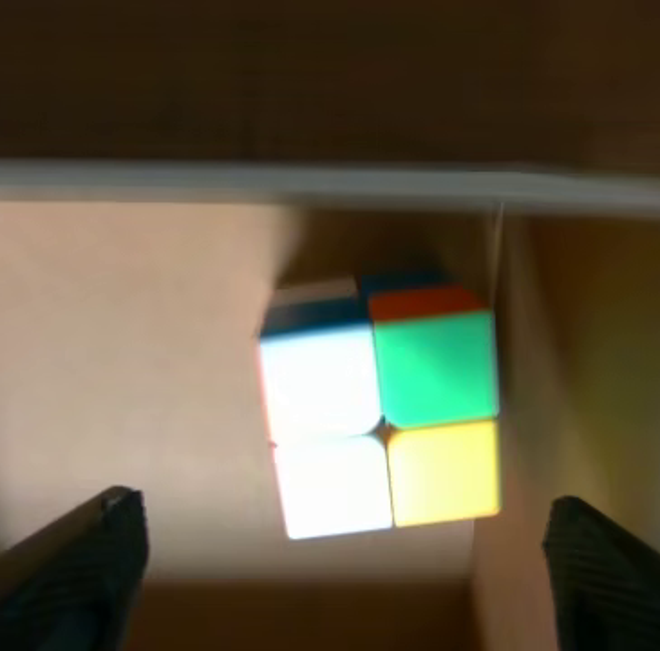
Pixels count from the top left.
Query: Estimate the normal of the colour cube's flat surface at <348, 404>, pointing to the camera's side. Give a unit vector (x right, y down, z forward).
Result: x=-0.01, y=0.27, z=-0.96
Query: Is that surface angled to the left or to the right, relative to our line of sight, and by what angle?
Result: Right by 2 deg.
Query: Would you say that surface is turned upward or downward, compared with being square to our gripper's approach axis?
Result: Up.
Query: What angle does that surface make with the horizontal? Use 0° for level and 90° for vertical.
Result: 1 deg.
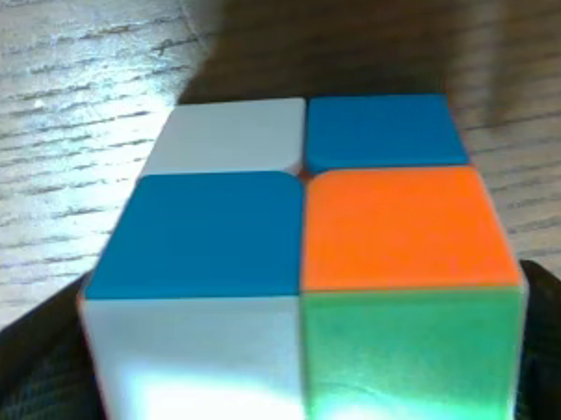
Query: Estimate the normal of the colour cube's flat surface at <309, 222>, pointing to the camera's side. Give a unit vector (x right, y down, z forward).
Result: x=-0.07, y=-0.81, z=-0.58
